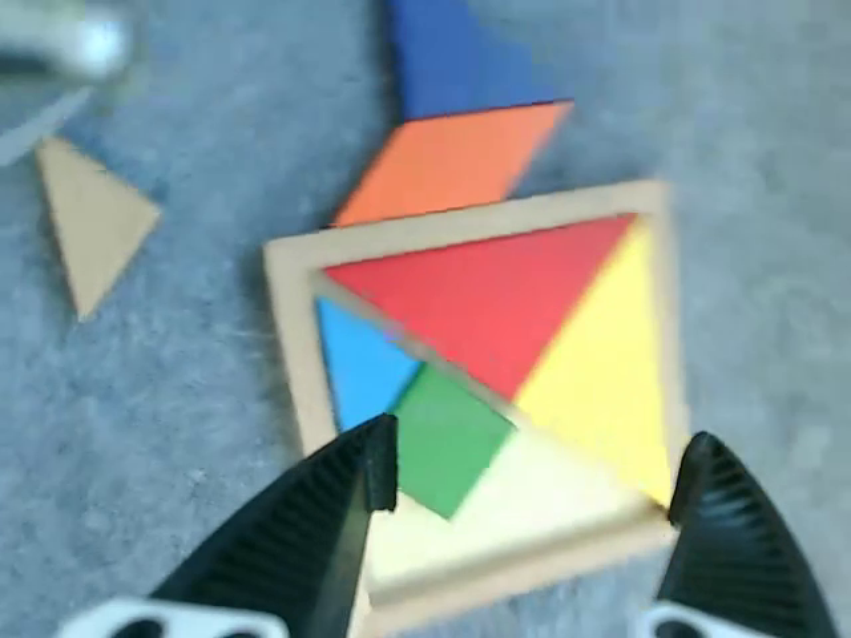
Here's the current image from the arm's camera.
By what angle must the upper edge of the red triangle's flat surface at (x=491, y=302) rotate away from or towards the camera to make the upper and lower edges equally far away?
turn it 5 deg away from the camera
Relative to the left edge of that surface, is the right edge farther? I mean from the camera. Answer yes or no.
yes
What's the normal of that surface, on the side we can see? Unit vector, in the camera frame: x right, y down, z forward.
x=0.23, y=0.11, z=-0.97
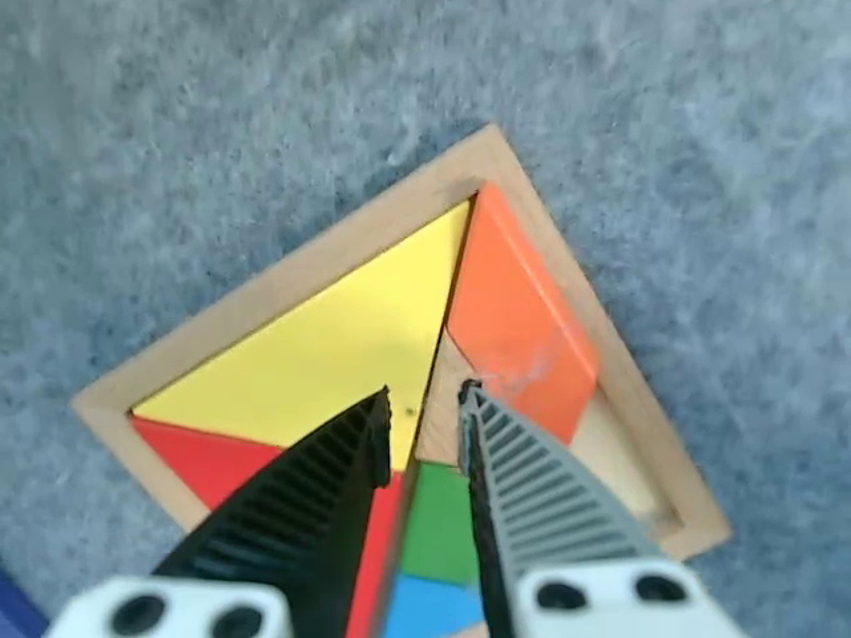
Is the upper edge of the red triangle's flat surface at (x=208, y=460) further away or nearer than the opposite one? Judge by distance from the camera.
nearer
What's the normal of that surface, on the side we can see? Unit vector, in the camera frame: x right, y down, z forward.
x=-0.04, y=0.34, z=-0.94
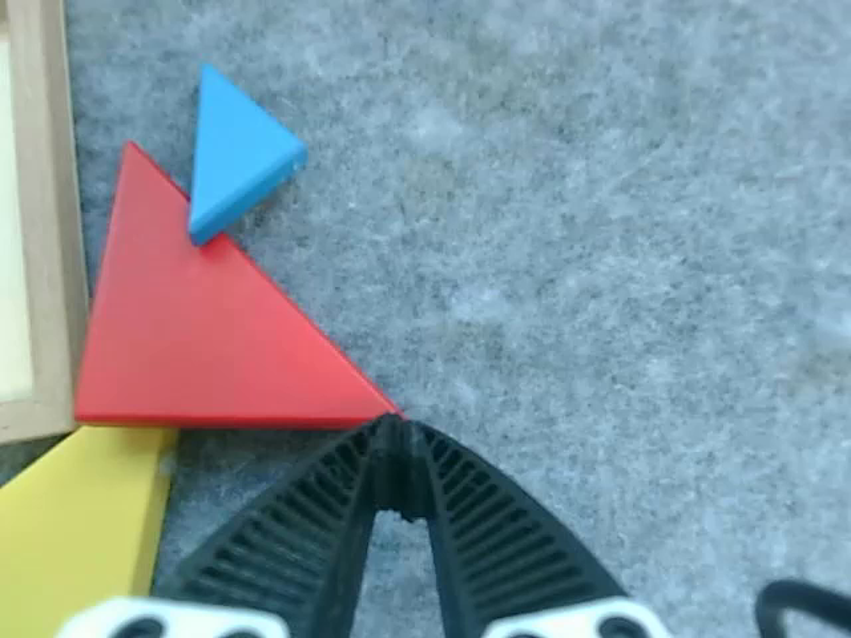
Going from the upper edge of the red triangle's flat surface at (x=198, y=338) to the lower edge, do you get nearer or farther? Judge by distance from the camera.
nearer
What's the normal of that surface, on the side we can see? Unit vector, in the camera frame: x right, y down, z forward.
x=0.02, y=-0.29, z=-0.96
